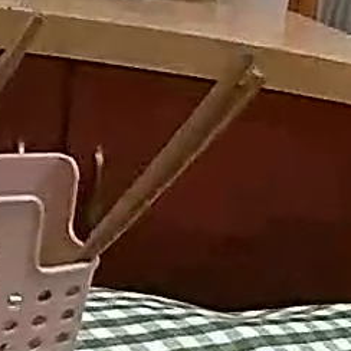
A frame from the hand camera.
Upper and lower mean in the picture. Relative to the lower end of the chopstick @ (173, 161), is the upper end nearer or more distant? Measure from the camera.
nearer
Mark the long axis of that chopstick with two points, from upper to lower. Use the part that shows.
(259, 62) and (82, 256)
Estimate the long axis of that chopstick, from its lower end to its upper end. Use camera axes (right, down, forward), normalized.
x=0.68, y=-0.70, z=-0.23
